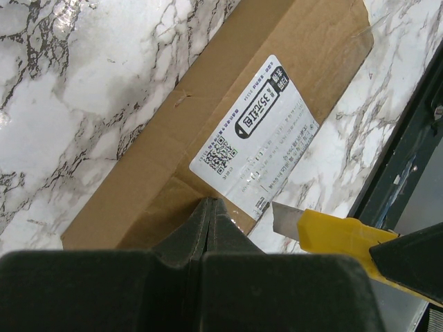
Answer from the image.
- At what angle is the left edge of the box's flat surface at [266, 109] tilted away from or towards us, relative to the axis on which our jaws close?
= 32° towards us
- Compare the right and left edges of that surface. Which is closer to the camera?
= the left edge
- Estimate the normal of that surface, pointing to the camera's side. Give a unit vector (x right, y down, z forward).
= [0.52, 0.25, -0.82]
